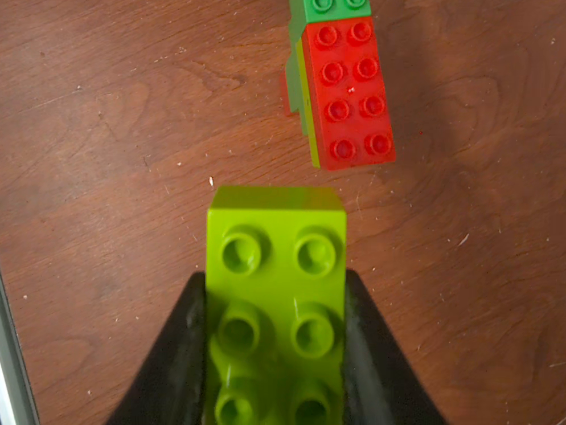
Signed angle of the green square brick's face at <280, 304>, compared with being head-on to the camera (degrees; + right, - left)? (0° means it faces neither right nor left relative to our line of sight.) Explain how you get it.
Normal (right, down, forward): [0.07, 0.24, -0.97]
Result: 4
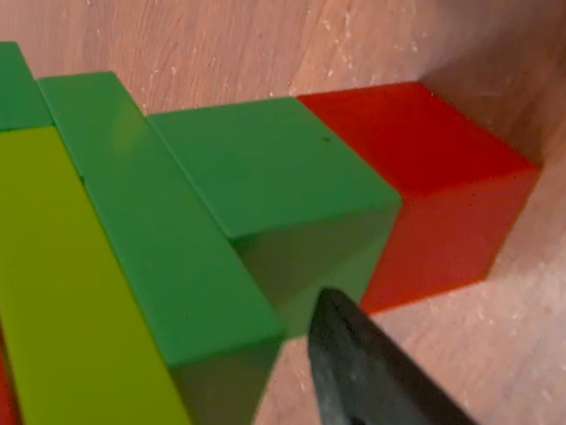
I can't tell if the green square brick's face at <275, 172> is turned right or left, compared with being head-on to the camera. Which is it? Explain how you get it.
Normal (right, down, forward): [0.29, -0.72, -0.62]
Result: Right
